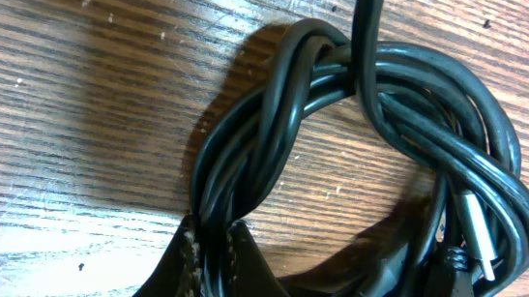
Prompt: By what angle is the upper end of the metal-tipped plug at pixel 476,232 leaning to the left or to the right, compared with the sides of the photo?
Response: to the left by 16°

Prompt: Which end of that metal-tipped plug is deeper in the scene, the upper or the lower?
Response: the lower end

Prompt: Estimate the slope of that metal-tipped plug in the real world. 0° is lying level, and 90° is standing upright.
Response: 13°

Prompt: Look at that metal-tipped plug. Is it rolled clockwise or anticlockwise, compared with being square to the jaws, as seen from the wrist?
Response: anticlockwise

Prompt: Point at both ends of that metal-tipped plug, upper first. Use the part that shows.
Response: 463,190 and 490,280

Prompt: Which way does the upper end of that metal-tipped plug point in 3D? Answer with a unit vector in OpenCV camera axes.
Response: [-0.34, -0.90, -0.27]

